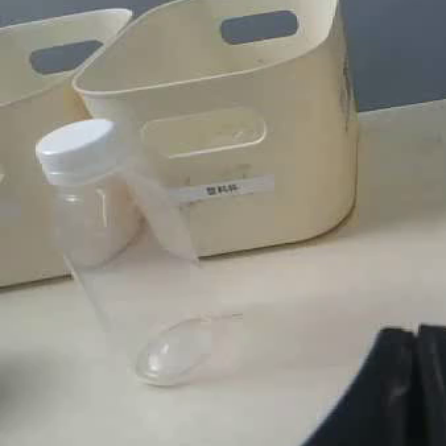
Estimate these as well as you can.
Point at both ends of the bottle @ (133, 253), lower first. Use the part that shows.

(187, 380) and (76, 122)

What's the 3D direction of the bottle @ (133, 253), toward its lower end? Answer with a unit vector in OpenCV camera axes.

x=0.26, y=0.81, z=0.52

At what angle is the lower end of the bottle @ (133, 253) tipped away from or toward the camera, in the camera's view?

33° away

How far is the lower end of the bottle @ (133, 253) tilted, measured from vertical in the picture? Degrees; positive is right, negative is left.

23

